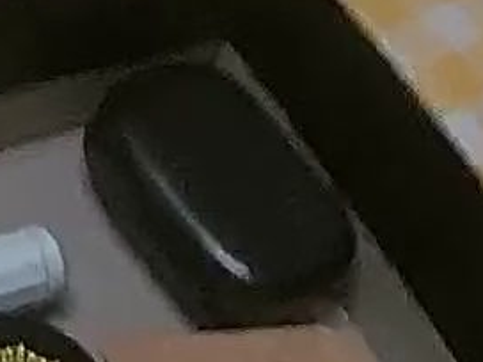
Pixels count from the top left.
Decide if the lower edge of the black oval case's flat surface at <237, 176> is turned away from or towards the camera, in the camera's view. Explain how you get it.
Normal (right, down, forward): [0.30, -0.56, -0.77]
Result: Towards.

